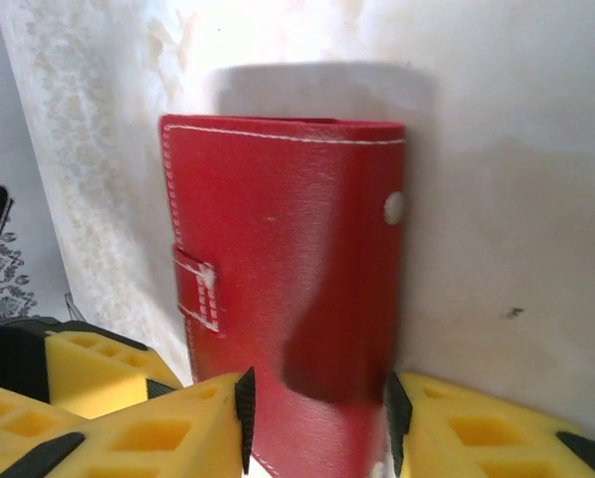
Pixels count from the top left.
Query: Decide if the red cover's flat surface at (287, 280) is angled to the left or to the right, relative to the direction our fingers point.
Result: to the left
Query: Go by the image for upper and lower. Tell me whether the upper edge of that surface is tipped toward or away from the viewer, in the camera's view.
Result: toward the viewer
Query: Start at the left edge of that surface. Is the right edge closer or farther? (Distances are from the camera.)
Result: closer
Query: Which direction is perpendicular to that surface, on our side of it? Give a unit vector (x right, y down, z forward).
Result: [-0.69, 0.26, -0.68]
